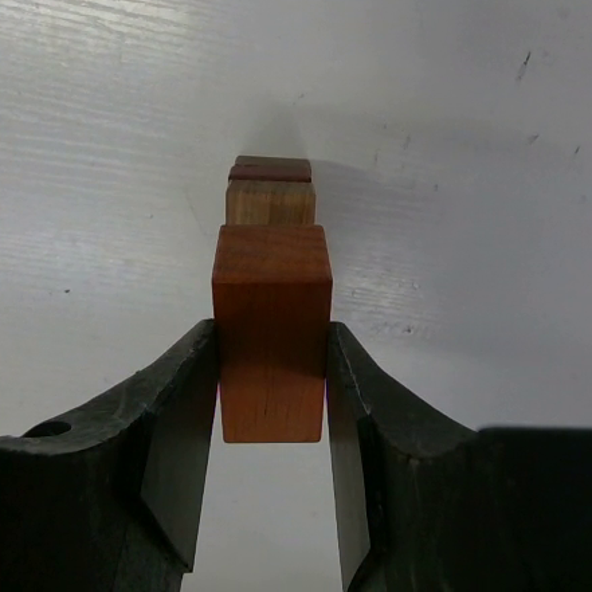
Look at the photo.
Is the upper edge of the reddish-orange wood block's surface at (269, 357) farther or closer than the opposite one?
closer
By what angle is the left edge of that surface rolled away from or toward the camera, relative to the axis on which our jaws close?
1° toward the camera
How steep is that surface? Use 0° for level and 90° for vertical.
4°
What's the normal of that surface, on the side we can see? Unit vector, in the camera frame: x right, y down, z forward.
[0.02, 0.54, -0.84]
